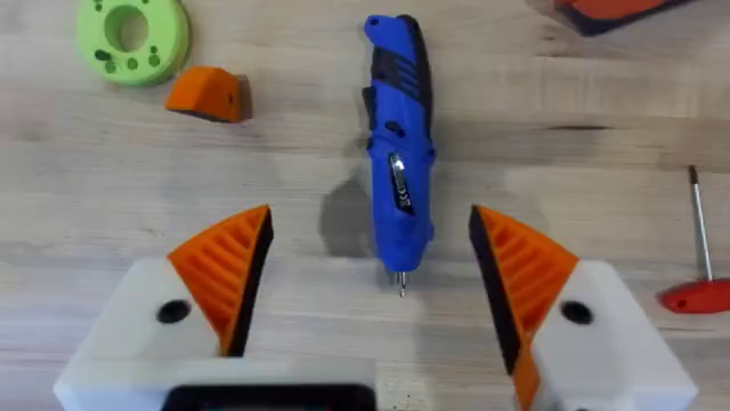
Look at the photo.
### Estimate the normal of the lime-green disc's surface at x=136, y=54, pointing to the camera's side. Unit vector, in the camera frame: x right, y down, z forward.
(-0.06, 0.11, -0.99)

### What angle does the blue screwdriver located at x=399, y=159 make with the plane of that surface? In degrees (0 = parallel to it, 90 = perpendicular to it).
2 degrees

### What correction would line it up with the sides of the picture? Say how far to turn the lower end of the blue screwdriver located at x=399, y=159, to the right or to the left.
turn it left by 1 degree

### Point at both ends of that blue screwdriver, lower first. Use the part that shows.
x=402, y=296 and x=397, y=13

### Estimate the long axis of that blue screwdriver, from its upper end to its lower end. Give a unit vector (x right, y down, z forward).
(0.02, 1.00, 0.07)

